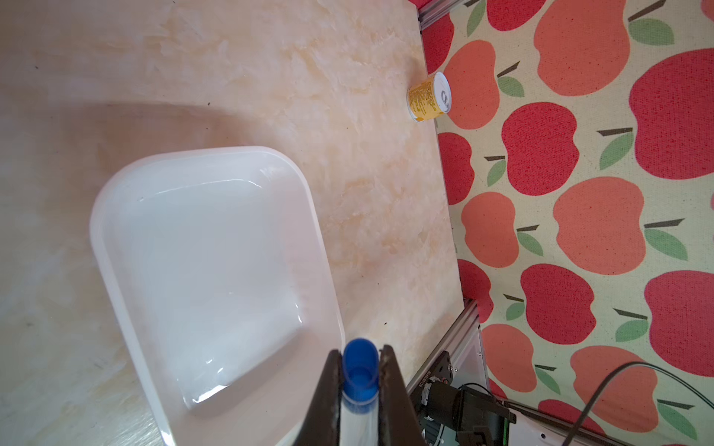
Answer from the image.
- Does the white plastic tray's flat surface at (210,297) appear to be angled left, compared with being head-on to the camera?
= no
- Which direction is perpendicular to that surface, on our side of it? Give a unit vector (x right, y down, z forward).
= [0.71, -0.05, -0.71]
